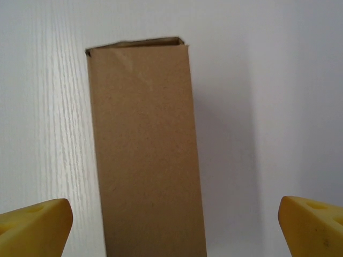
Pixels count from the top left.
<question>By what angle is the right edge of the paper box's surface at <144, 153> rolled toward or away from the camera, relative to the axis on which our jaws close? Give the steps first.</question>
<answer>Normal (right, down, forward): [0.04, -0.02, -1.00]
Line between the fingertips: [1.00, -0.01, -0.01]
Result: 3 deg away from the camera</answer>
